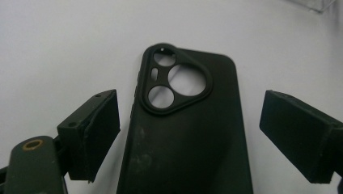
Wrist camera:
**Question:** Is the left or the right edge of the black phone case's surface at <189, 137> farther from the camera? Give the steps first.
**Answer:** Normal (right, down, forward): x=0.14, y=-0.46, z=-0.87
Result: right

